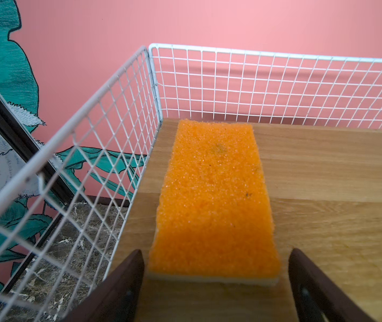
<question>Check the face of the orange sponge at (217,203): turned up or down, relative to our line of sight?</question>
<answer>up</answer>
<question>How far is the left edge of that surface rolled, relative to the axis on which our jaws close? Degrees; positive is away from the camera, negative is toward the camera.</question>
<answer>-4</answer>
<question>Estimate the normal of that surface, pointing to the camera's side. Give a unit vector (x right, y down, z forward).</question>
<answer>x=-0.02, y=-0.70, z=-0.71</answer>
